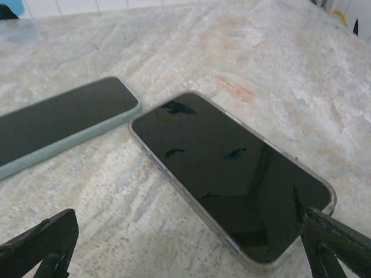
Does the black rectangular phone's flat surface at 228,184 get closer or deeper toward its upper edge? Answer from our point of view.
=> deeper
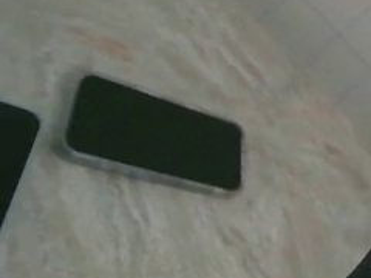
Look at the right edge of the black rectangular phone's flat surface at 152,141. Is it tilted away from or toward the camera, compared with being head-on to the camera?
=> away
